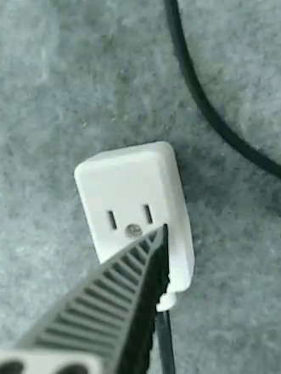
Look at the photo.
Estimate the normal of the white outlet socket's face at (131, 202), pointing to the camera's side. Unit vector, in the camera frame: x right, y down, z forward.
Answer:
[-0.31, 0.36, -0.88]
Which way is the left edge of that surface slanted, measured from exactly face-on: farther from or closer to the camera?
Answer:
farther from the camera
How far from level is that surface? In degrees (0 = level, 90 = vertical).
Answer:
5 degrees
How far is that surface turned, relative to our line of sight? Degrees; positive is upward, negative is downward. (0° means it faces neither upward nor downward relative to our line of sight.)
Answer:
-25
